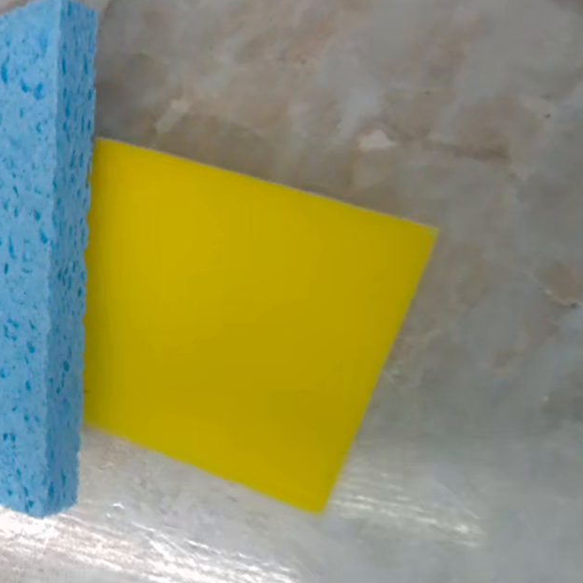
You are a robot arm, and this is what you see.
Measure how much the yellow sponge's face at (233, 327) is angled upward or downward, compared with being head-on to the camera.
down by 4 deg
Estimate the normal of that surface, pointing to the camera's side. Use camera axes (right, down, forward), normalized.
[0.08, 0.01, -1.00]
